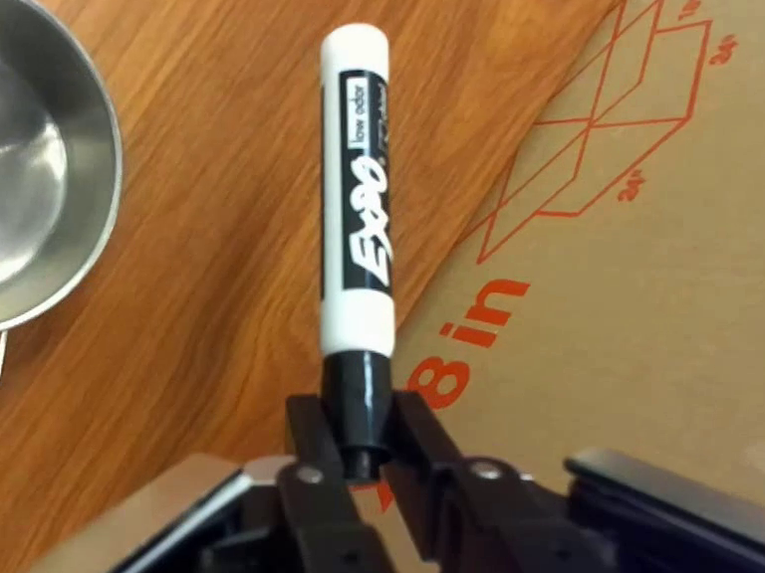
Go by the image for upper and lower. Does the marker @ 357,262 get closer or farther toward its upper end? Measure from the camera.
Farther

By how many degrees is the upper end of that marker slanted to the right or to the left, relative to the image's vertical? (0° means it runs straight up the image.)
1 degree left

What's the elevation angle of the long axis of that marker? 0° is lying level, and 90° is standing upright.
27 degrees

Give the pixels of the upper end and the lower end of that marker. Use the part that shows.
353,24 and 360,482

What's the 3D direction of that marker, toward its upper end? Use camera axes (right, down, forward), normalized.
(-0.03, -0.91, 0.41)

